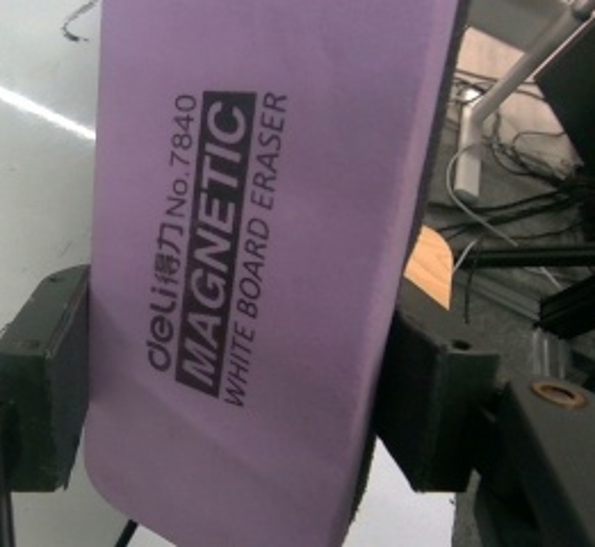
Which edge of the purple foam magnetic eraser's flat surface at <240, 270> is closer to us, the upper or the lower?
Upper
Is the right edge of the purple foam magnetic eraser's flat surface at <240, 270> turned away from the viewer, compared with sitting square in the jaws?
No
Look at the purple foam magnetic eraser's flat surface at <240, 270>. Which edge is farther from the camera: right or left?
Left
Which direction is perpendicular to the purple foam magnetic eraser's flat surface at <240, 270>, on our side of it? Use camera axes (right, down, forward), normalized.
x=-0.21, y=0.20, z=-0.96
